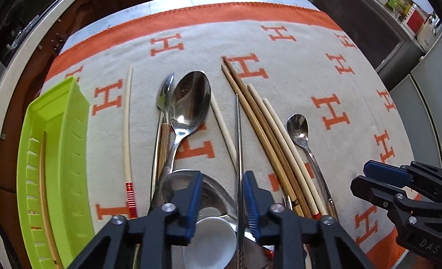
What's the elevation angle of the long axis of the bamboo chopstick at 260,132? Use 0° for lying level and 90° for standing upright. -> 0 degrees
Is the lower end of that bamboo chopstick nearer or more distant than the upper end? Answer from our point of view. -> Nearer
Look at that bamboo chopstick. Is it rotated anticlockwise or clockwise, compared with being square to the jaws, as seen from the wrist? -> Anticlockwise
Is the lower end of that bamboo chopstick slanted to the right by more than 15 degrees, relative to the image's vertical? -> Yes
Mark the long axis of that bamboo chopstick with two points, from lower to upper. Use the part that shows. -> 293,202 and 222,65
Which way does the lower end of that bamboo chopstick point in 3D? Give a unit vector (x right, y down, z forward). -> [0.38, 0.86, -0.34]
